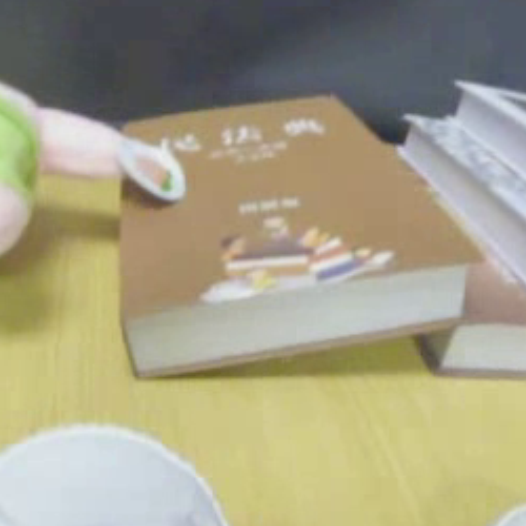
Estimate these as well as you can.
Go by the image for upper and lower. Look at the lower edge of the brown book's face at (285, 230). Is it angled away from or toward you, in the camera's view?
toward

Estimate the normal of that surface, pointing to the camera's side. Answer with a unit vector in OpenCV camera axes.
x=-0.08, y=-0.84, z=-0.54

